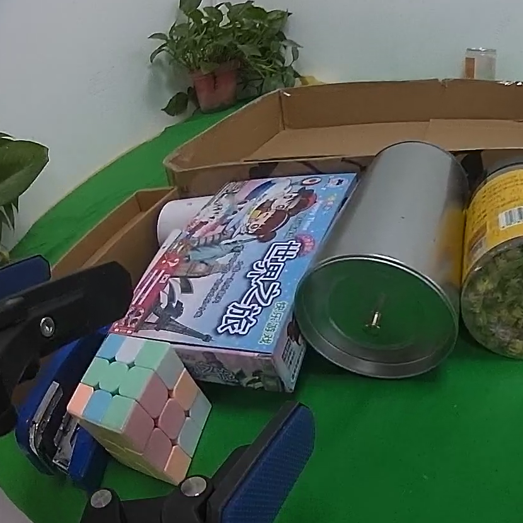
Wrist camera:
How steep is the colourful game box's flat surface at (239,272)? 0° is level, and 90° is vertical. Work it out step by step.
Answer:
Normal (right, down, forward): x=-0.31, y=-0.78, z=-0.54
Up: x=-0.28, y=-0.80, z=-0.53
Result: 2°
